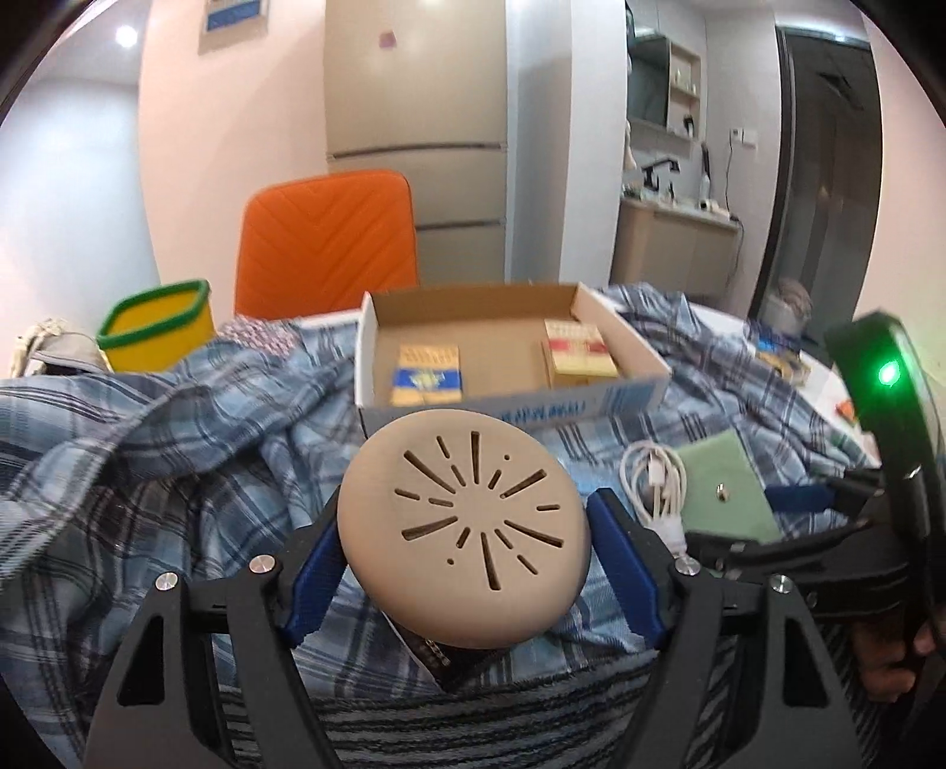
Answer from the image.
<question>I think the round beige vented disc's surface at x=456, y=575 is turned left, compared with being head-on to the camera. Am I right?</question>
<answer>No</answer>
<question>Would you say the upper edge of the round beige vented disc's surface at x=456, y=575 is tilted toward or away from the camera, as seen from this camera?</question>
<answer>Away</answer>
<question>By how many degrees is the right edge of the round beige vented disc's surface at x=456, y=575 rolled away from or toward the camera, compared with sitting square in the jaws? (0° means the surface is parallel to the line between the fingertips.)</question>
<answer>14° away</answer>
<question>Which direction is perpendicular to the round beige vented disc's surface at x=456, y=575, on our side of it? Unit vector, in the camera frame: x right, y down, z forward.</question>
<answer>(0.26, -0.76, -0.60)</answer>
